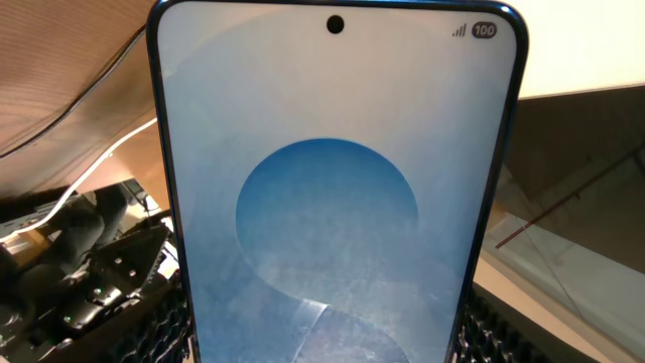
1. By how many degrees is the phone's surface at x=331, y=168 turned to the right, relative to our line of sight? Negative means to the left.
-1
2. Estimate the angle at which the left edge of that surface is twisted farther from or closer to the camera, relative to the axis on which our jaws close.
2 degrees farther
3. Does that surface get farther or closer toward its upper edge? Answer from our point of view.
Closer
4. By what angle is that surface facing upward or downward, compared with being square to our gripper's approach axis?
7 degrees up
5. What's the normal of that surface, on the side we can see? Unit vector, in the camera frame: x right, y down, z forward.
[-0.04, 0.33, -0.94]
